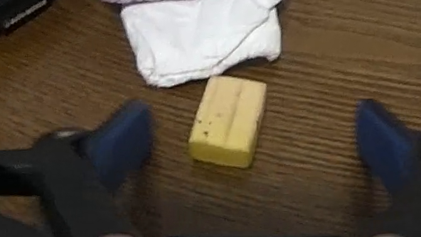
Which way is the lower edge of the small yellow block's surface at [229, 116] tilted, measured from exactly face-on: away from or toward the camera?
toward the camera
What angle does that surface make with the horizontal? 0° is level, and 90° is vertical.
2°
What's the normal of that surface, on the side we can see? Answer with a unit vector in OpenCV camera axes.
[-0.09, -0.61, -0.79]
